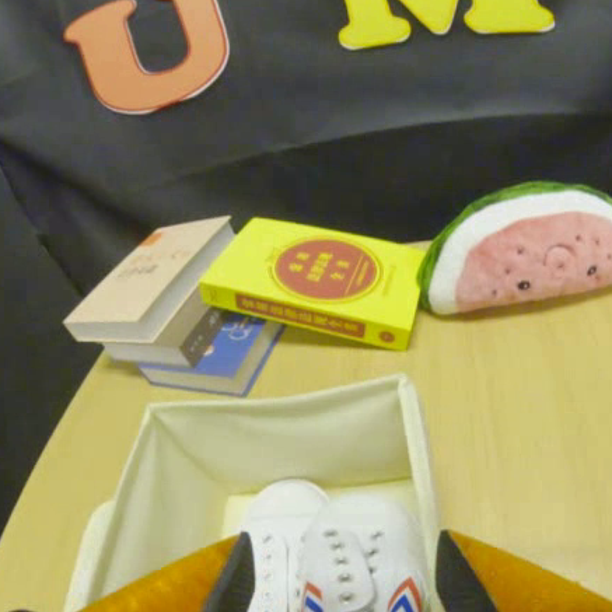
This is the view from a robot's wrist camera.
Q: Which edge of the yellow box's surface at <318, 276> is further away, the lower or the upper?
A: Upper.
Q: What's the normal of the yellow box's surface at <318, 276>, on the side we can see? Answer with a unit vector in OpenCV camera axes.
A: x=0.01, y=-0.69, z=-0.73
